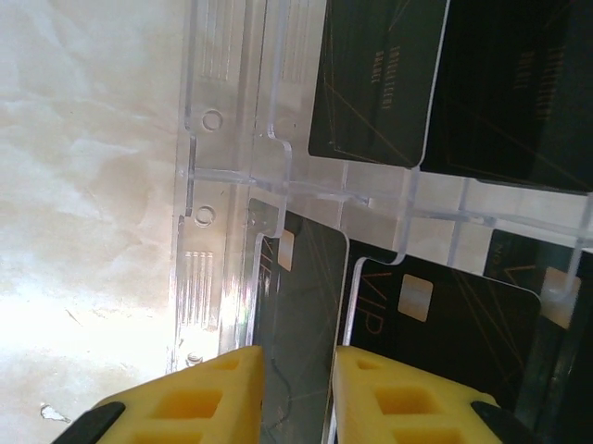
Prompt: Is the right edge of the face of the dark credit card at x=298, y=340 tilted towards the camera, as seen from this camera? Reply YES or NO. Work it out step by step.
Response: Normal (right, down, forward): [-0.69, -0.01, -0.72]
Result: YES

